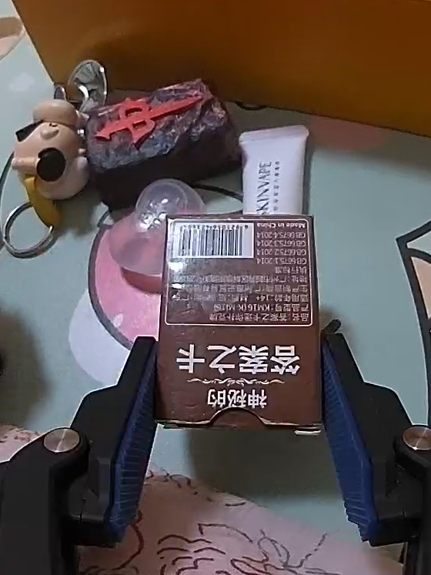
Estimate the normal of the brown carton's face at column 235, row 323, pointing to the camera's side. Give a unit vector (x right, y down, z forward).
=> [-0.12, -0.31, -0.94]
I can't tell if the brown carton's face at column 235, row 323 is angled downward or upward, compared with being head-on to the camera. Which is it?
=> up
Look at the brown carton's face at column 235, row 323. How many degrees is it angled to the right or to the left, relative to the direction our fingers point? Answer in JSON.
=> {"direction": "left", "degrees": 6}
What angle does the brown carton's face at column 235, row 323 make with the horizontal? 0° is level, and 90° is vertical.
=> 8 deg
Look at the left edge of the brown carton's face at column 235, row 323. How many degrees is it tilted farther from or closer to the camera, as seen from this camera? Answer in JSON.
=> {"direction": "farther", "degrees": 5}
